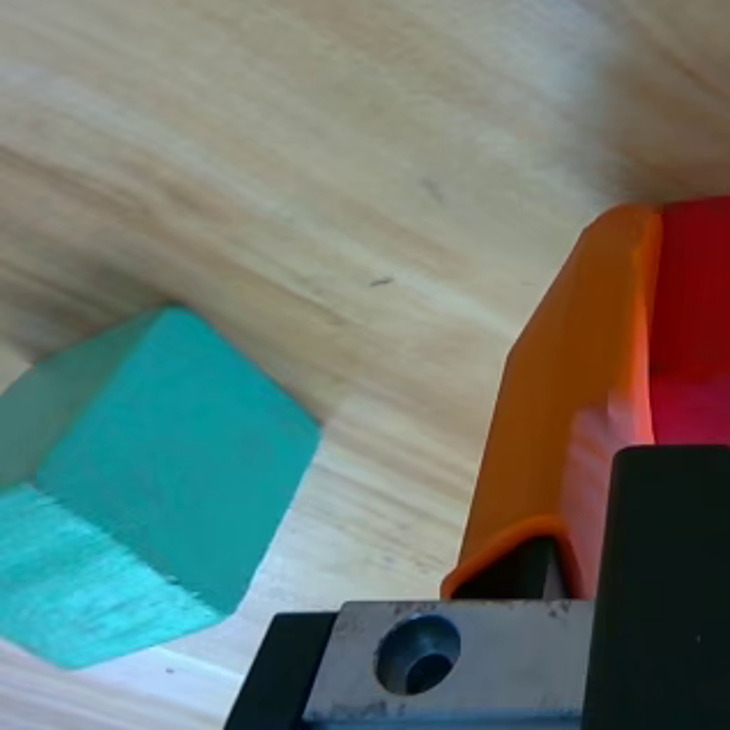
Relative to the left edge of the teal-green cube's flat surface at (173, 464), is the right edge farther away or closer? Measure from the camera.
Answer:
farther away
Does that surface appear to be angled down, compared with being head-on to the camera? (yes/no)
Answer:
no
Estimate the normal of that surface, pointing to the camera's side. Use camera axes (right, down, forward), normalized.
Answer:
[0.68, -0.29, -0.67]
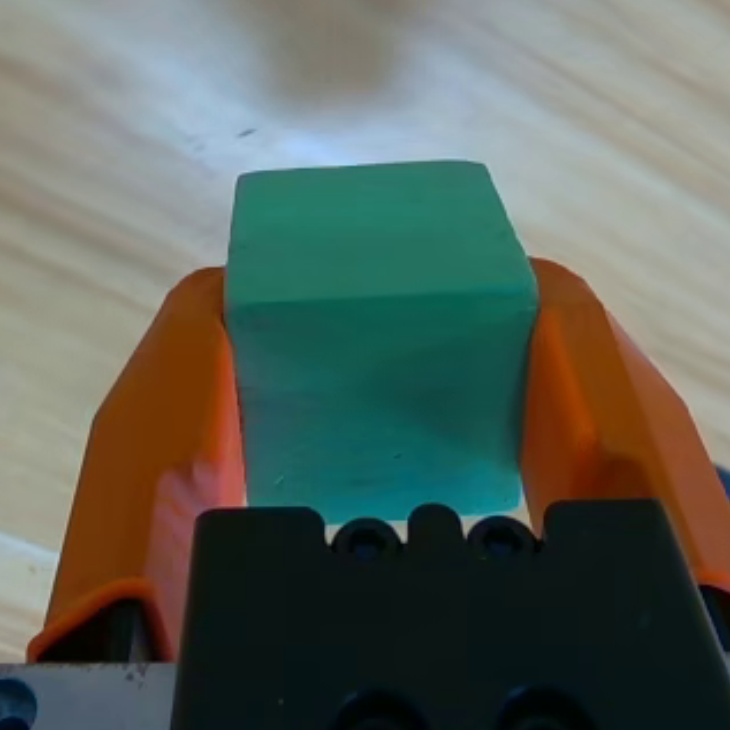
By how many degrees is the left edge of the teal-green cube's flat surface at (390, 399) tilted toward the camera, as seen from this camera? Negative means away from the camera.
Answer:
6
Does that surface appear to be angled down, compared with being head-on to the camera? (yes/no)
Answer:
yes
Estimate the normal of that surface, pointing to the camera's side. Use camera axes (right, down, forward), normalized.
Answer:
[0.06, 0.55, -0.83]
